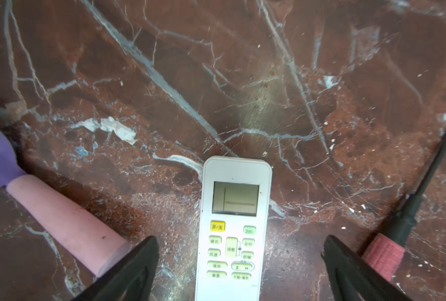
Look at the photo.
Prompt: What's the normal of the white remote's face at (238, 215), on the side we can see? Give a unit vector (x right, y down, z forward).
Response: [-0.11, 0.11, -0.99]

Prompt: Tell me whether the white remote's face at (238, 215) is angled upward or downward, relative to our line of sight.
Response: Down.

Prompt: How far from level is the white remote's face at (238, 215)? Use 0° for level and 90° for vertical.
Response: 2 degrees.

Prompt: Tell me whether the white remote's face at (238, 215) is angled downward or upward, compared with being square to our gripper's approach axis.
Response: Up.

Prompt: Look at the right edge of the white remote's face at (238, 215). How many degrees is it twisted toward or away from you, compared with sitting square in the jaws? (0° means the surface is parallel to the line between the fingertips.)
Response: Toward by 1 degree.

